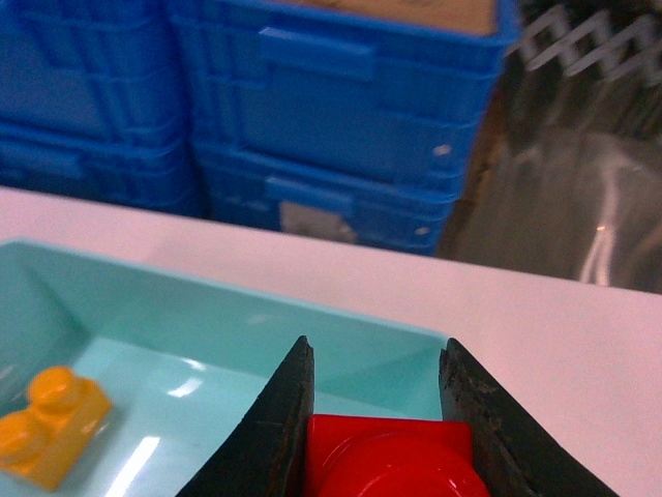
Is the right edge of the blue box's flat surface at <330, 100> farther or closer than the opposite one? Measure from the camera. closer
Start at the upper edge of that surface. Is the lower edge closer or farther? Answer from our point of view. farther
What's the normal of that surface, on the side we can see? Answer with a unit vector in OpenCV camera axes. [-0.29, 0.72, -0.63]
